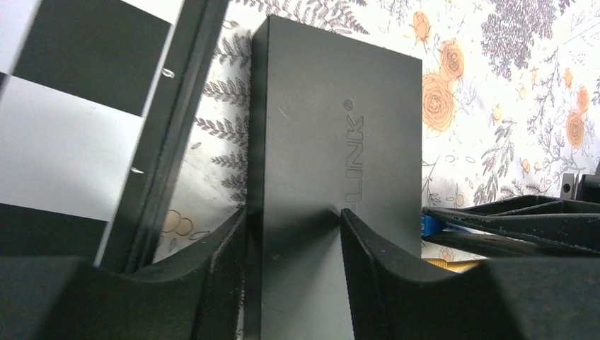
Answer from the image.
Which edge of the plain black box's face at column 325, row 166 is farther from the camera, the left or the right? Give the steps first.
Normal (right, down, forward): [0.42, -0.04, -0.91]
Result: the right edge

